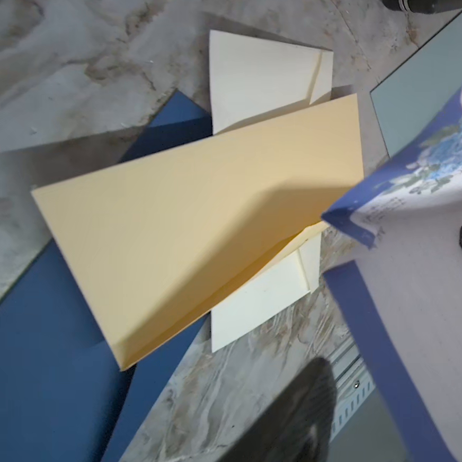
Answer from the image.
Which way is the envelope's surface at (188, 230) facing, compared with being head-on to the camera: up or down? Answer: down
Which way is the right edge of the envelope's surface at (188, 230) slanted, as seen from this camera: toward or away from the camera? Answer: away
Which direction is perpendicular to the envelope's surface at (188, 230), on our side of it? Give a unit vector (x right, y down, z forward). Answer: (0.54, 0.27, -0.79)
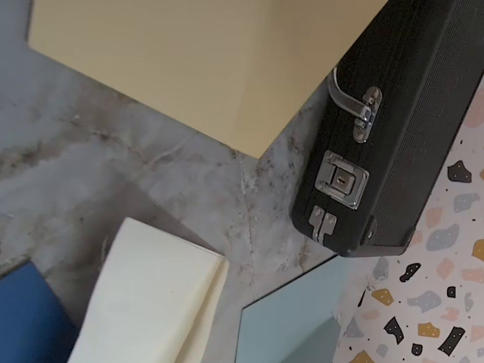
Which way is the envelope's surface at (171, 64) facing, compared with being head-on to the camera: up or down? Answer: down
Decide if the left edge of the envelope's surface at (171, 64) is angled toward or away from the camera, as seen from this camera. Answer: toward
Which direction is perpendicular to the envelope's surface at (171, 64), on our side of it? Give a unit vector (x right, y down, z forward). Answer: (0.74, 0.34, -0.58)
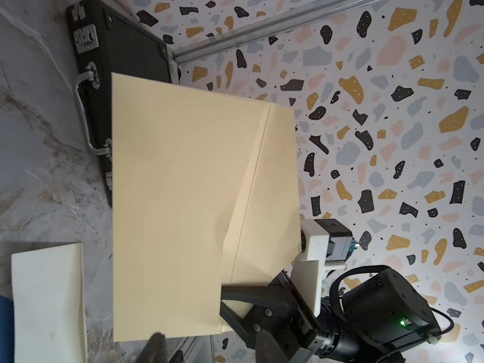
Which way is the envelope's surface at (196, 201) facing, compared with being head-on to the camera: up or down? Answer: down
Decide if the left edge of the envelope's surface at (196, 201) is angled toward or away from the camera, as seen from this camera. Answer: toward
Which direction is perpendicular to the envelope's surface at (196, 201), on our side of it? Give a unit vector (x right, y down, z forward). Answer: (0.32, 0.24, -0.91)
